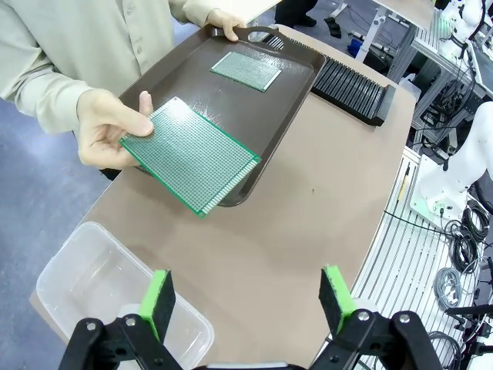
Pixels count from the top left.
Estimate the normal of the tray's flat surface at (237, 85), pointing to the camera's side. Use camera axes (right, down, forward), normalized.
[0.01, -0.48, -0.88]
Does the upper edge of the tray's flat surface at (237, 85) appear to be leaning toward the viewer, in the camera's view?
No
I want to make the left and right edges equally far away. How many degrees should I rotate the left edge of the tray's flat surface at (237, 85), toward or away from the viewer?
Turn it 2 degrees toward the viewer
